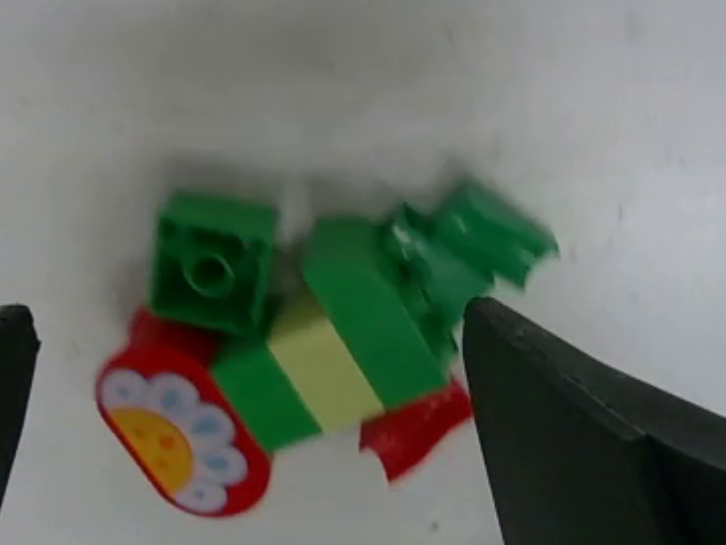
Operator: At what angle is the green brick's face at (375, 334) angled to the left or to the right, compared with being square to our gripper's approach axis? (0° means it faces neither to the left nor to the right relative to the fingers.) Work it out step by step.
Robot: Normal (right, down, forward): [-0.06, 0.45, -0.89]
Fingers: [-0.07, -0.81, 0.58]
Result: to the left by 10°
